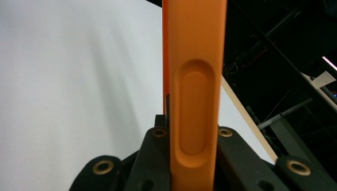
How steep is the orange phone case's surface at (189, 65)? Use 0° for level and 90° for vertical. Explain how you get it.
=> Normal (right, down, forward): [-0.04, 0.33, -0.94]
Up: [0.57, -0.58, -0.59]
Result: 70°
